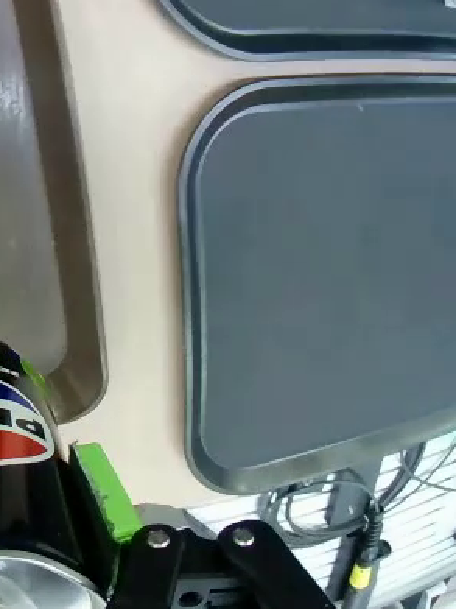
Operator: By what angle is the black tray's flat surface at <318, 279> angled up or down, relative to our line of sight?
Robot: Down by 24 degrees
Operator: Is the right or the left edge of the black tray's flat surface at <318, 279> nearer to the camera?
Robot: Left
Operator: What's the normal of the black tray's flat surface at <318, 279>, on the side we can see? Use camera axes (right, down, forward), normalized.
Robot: [0.37, 0.39, -0.84]
